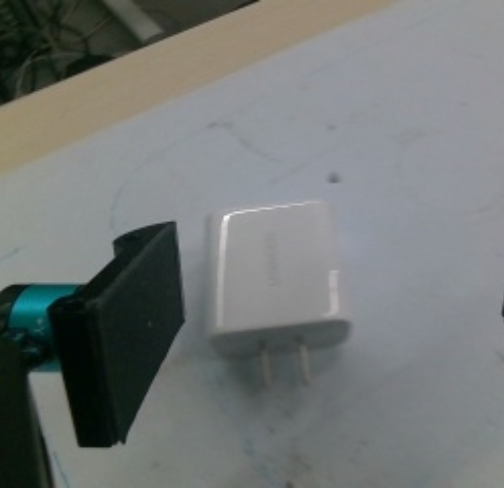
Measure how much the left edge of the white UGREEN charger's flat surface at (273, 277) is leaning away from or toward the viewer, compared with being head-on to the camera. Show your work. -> Normal (right, down, forward): [-0.08, -0.52, -0.85]
Result: Away by 3 degrees
